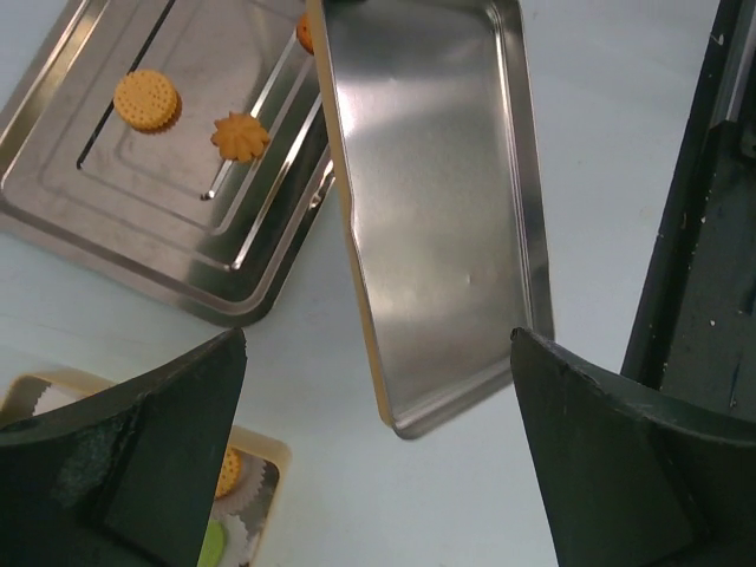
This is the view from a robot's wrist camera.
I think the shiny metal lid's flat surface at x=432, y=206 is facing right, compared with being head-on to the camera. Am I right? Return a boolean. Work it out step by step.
Normal (right, down, forward): [0.57, 0.07, -0.82]
Result: true
